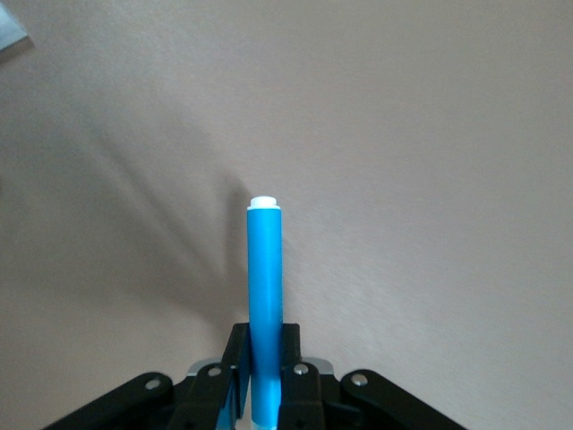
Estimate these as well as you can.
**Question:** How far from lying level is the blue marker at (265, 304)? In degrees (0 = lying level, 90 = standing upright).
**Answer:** 0 deg.

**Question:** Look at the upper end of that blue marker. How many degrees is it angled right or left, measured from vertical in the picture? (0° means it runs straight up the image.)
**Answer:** 0 deg.

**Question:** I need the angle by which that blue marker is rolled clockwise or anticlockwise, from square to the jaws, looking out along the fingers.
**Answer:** 1 deg clockwise.

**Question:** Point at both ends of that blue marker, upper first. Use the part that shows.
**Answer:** (265, 196) and (265, 429)

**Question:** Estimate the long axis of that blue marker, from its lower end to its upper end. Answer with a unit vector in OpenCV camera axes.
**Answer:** x=0.00, y=-1.00, z=-0.02

